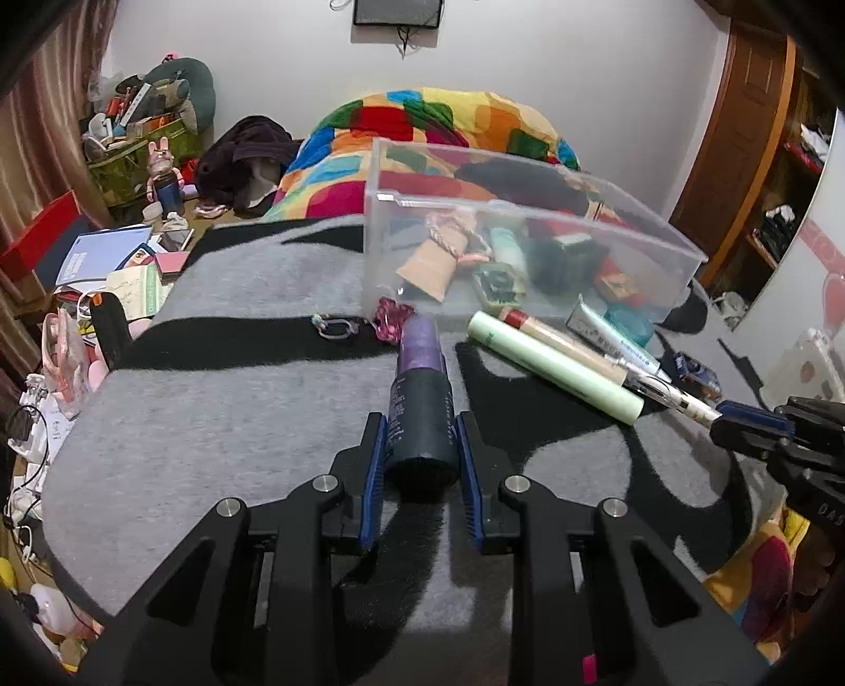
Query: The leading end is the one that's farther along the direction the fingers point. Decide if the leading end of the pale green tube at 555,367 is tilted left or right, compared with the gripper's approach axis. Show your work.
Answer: Ends: left 470,321; right 638,416
Axis, right to left (right, down, forward): [-0.81, -0.47, 0.35]
Fingers: [-0.01, -0.27, 0.96]
Result: Left
